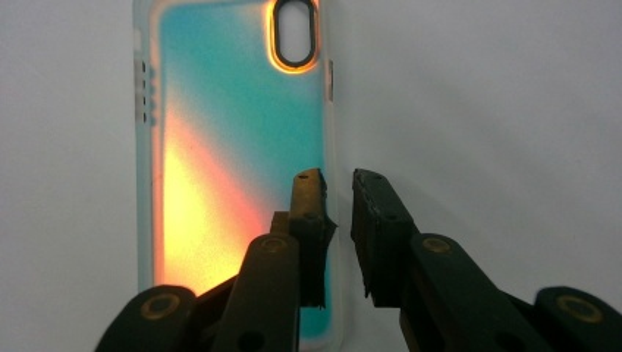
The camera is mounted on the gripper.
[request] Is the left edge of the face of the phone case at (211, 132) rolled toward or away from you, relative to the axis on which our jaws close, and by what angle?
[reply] Away by 1°.
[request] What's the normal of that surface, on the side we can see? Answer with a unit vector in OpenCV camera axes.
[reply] (-0.01, -0.02, -1.00)
